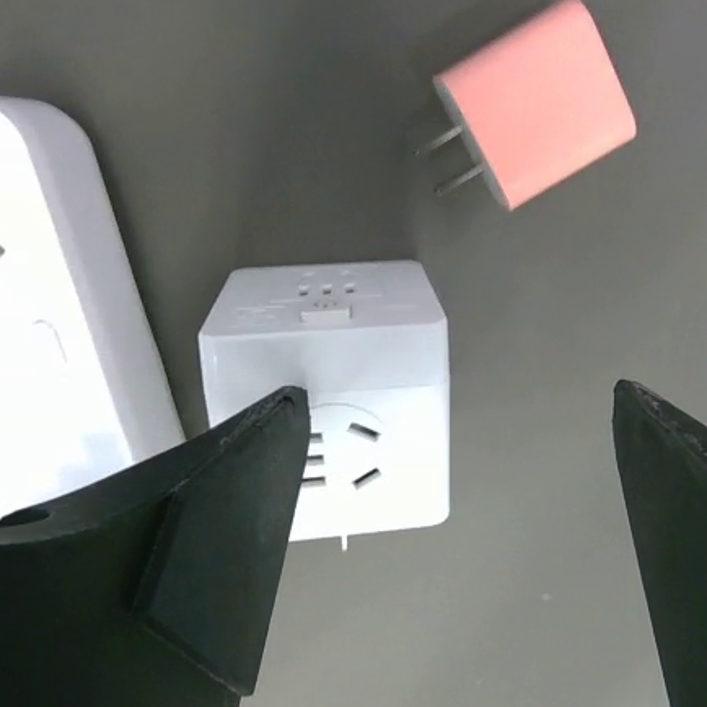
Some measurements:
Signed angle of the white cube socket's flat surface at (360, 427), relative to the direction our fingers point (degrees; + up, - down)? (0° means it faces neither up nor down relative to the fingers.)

31

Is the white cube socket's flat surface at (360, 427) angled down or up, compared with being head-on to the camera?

down

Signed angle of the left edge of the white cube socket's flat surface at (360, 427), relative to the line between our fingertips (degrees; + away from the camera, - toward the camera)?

-11

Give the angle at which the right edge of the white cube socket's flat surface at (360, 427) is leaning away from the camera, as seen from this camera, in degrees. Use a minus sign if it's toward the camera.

3

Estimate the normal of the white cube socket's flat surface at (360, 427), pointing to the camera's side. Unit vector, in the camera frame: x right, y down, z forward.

[0.03, 0.38, -0.93]

